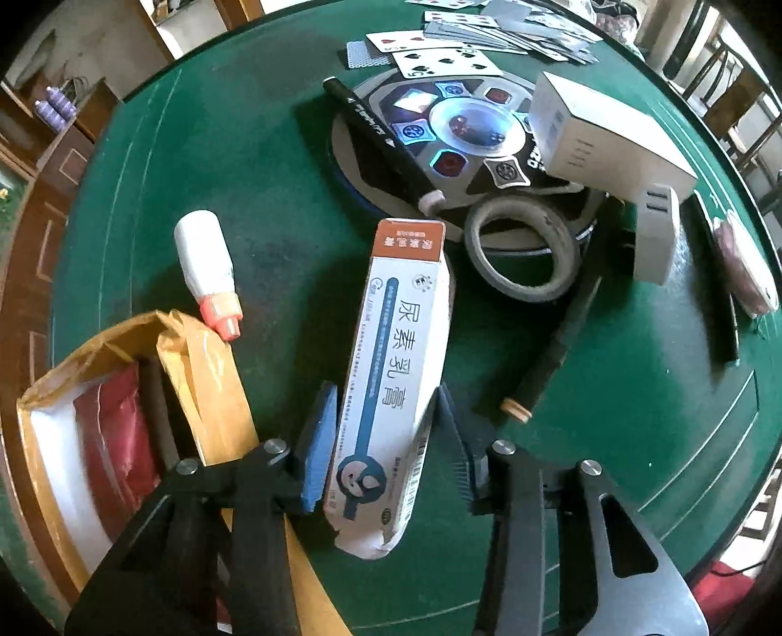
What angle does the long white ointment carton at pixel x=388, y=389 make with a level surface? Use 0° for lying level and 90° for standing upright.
1°
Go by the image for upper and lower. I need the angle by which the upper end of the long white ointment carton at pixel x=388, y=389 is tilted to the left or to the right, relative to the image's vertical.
10° right
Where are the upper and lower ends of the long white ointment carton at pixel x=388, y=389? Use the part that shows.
x=417, y=218 and x=356, y=558
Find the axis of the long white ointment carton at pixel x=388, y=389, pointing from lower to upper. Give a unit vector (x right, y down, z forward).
[0.17, -0.96, 0.24]
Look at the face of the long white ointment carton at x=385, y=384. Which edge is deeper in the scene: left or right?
left
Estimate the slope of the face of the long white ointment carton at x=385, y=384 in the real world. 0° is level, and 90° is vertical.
10°
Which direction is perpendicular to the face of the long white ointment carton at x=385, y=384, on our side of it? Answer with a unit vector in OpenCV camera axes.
[-0.22, -0.27, -0.94]
